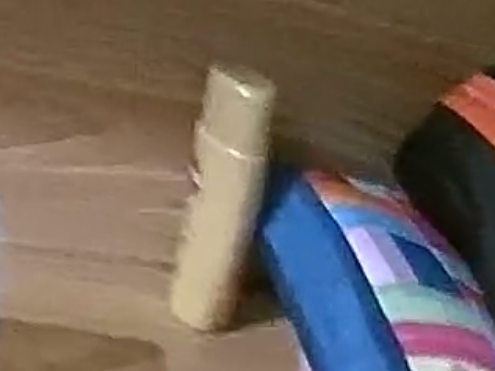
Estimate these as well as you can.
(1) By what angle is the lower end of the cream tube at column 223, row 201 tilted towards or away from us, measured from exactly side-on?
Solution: Away by 22 deg
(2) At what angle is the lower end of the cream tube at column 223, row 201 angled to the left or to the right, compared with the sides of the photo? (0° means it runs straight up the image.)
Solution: Left by 9 deg
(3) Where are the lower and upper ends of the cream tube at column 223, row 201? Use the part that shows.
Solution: column 198, row 332 and column 242, row 68
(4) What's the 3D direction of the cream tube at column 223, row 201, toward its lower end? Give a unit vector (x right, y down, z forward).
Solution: [-0.19, 0.92, 0.35]
